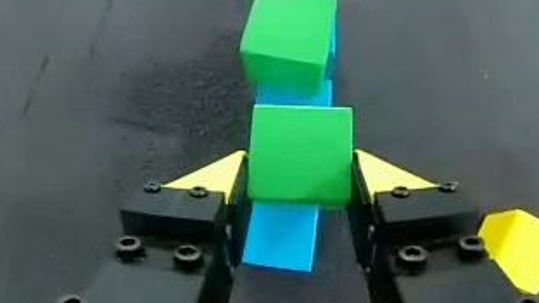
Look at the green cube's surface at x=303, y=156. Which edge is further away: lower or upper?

upper

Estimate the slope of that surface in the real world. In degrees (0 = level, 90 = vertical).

1 degree

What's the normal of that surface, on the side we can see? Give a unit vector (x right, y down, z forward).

[-0.07, -0.20, -0.98]

